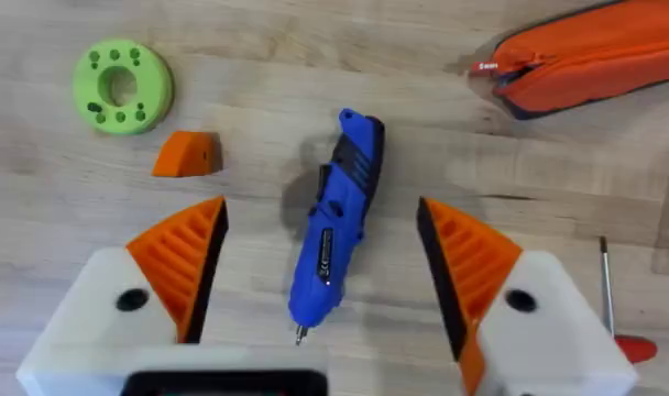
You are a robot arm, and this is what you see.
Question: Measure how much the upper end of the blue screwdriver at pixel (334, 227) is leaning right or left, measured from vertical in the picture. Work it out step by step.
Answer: Ends: upper (371, 116); lower (296, 344)
Result: Right by 18 degrees.

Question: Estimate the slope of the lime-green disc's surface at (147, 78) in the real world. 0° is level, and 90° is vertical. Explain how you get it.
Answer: Normal (right, down, forward): (0.00, 0.09, -1.00)
Up: (0.01, 0.10, -1.00)
Result: 1 degree.

